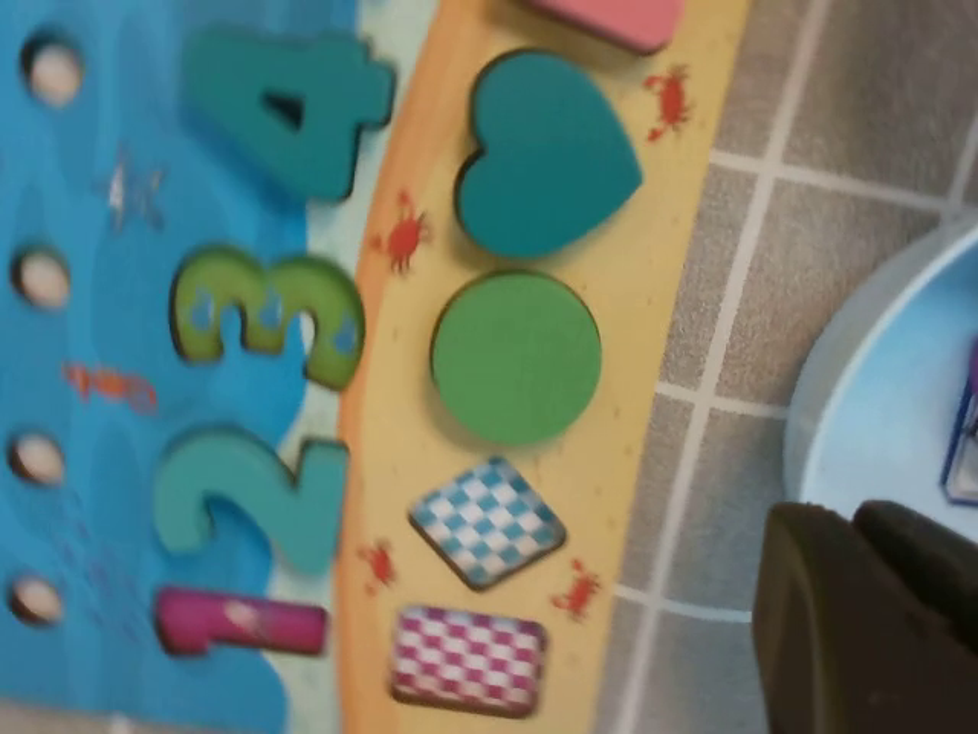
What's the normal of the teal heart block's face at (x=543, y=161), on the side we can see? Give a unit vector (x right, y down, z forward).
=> [-0.04, 0.24, -0.97]
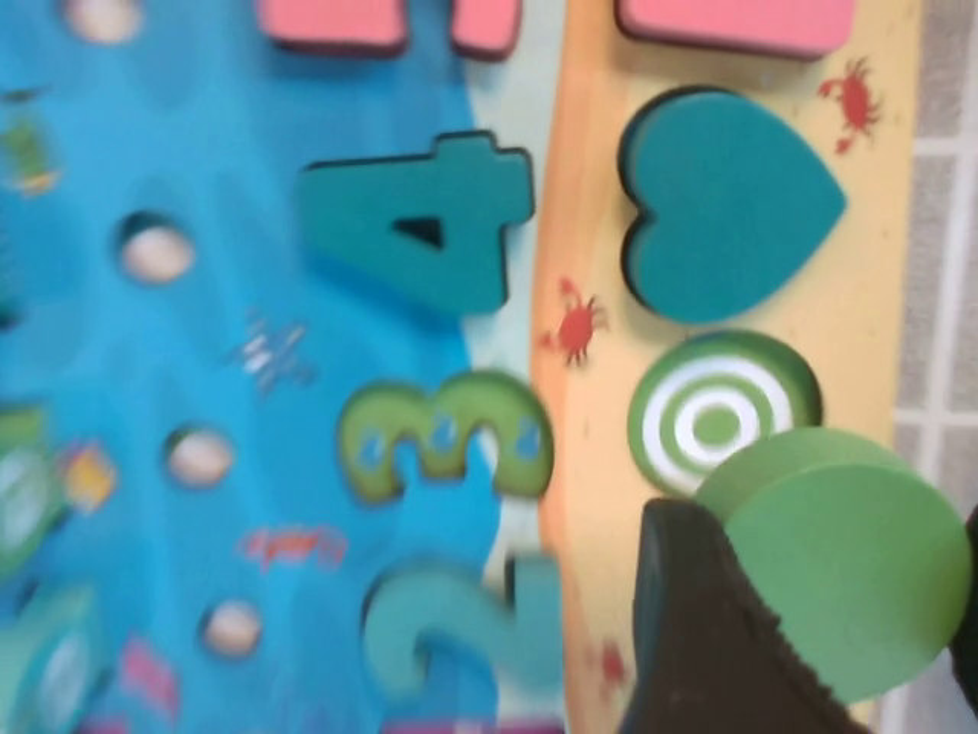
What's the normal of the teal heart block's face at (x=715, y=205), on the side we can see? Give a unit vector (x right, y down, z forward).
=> [-0.02, 0.34, -0.94]
